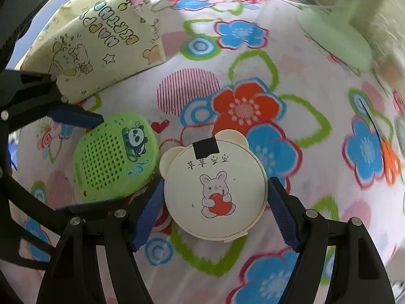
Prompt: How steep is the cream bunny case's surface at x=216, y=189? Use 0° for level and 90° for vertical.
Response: 1 deg.

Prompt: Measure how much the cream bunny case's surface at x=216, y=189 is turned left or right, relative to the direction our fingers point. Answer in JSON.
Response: {"direction": "left", "degrees": 1}

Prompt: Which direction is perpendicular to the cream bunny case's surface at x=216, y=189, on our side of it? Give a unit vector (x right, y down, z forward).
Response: (-0.09, -0.29, -0.95)

